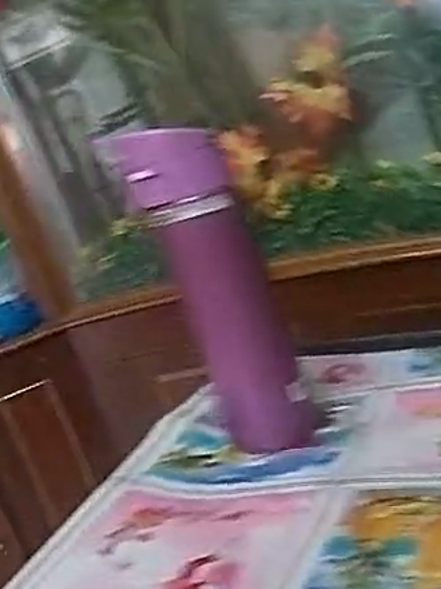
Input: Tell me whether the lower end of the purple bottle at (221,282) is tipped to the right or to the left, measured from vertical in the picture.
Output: to the right
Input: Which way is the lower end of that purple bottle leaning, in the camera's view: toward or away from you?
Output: away from me
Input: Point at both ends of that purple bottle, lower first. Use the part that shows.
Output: (285,451) and (146,119)
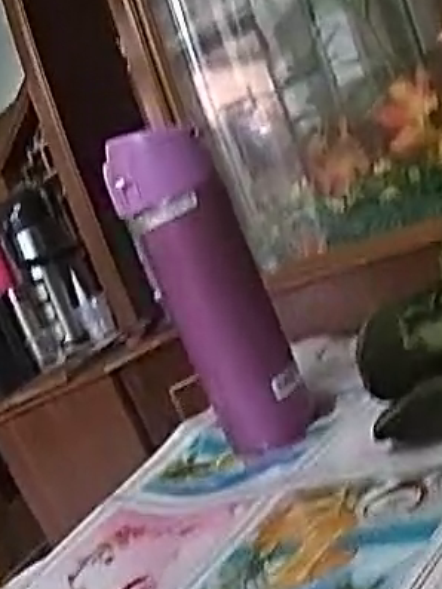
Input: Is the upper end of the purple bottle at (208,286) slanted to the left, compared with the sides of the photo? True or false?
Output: true
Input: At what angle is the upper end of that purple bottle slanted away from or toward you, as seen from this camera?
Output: 5° toward me
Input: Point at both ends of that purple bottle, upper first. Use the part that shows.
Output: (140,124) and (284,446)
